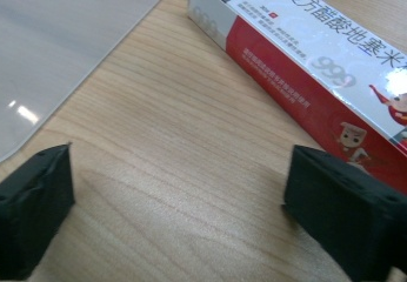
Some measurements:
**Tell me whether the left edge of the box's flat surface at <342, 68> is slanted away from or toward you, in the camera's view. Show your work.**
Normal (right, down, forward): x=0.11, y=-0.46, z=-0.88
Result: Toward me.

